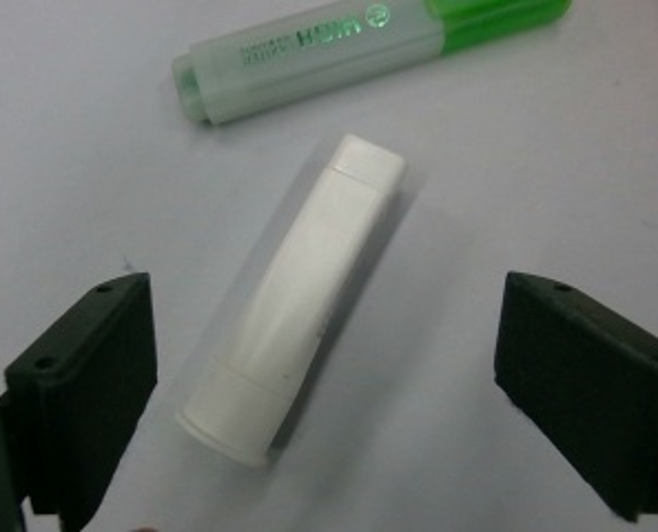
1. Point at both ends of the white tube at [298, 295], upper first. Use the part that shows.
[376, 145] and [218, 450]
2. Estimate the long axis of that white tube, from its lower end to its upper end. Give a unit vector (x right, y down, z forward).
x=0.44, y=-0.87, z=0.20
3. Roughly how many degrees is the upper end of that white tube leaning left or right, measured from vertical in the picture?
right by 27 degrees
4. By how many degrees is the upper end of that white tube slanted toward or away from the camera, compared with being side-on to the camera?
away by 8 degrees
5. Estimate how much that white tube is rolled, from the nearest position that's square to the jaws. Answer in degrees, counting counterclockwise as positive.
-30
